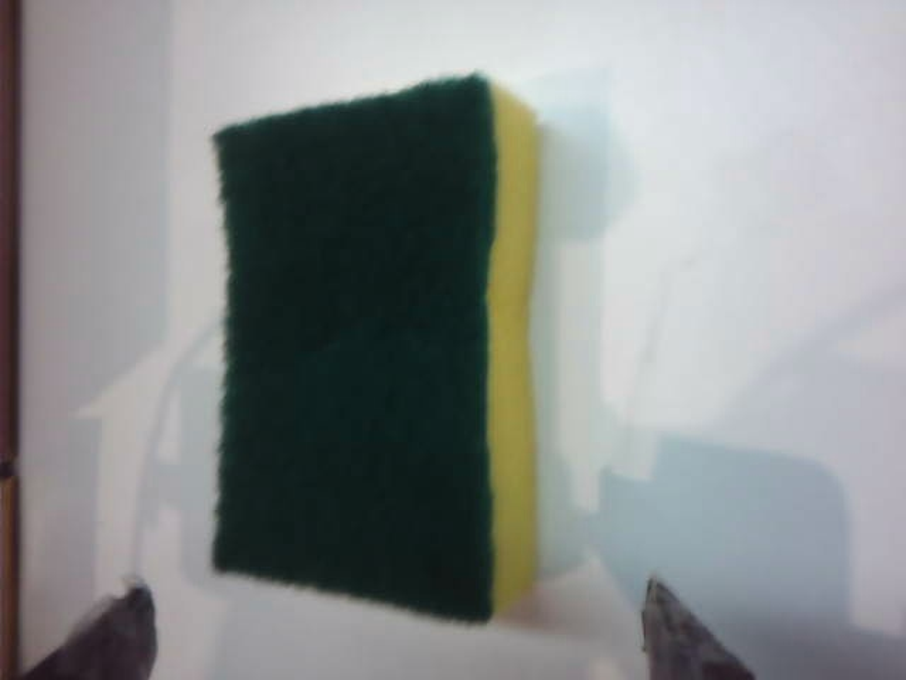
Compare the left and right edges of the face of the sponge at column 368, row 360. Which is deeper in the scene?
left
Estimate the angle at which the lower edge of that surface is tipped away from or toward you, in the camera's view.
away by 2°
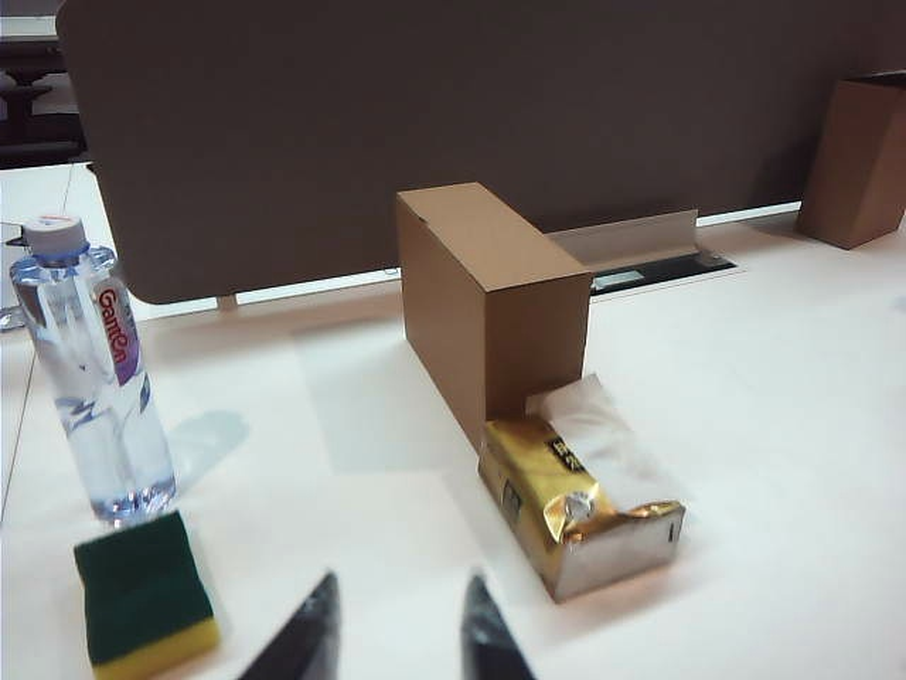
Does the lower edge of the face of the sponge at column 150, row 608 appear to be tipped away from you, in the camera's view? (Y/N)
N
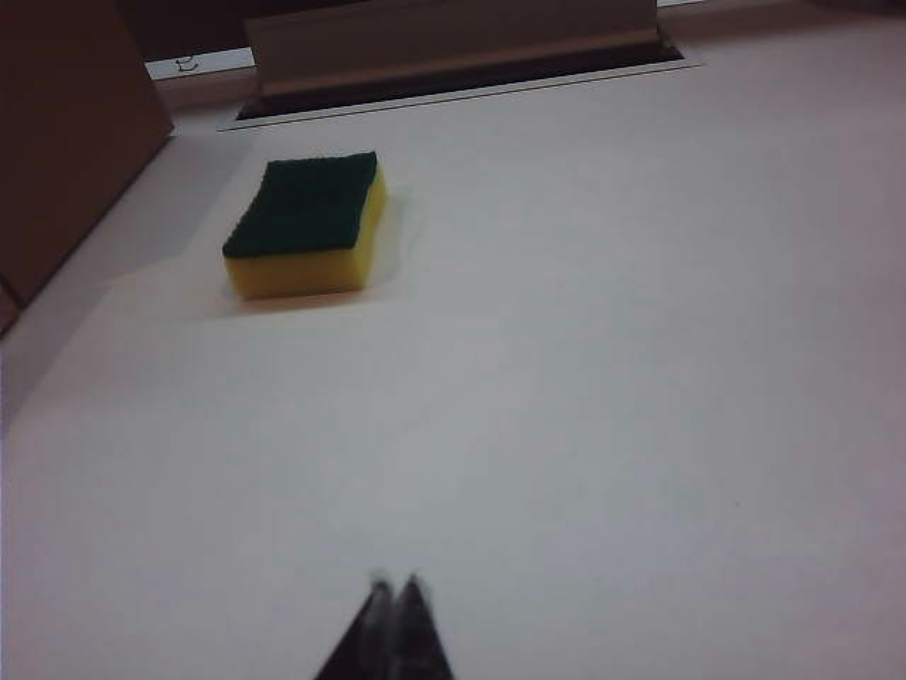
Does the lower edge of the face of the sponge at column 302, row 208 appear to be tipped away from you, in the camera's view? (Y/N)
N
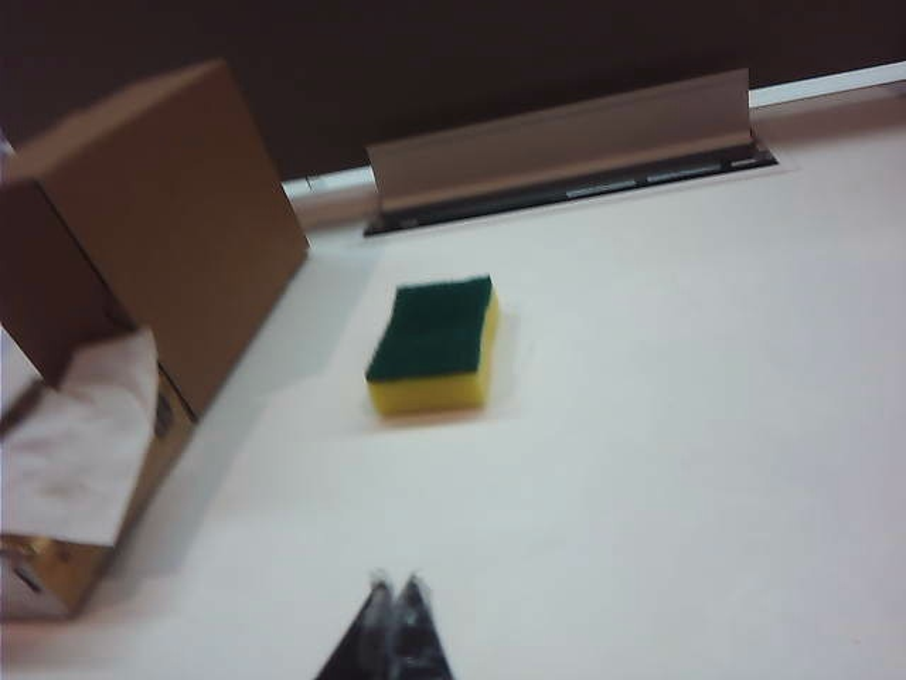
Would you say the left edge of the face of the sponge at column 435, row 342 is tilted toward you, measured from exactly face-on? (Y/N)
N
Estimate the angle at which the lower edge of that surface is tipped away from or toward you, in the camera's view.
toward by 55°
